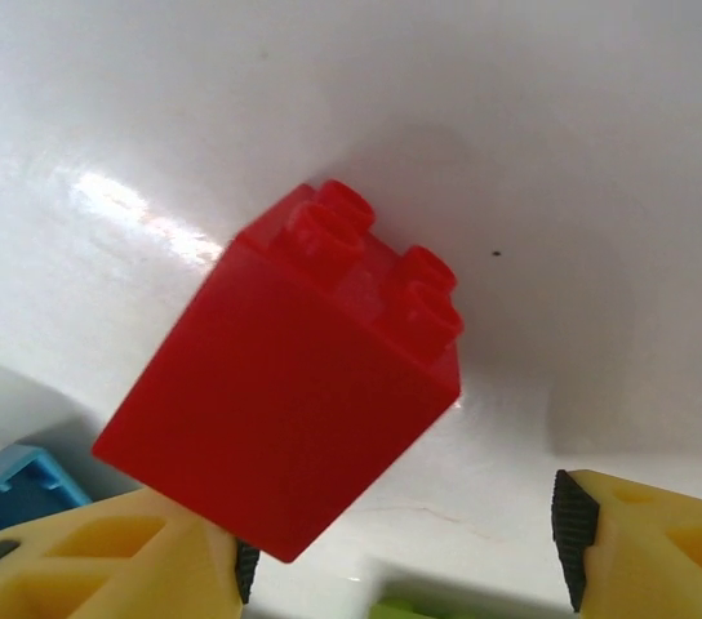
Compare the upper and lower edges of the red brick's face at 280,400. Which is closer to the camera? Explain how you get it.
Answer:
Normal (right, down, forward): x=-0.08, y=0.38, z=-0.92
Result: Upper.
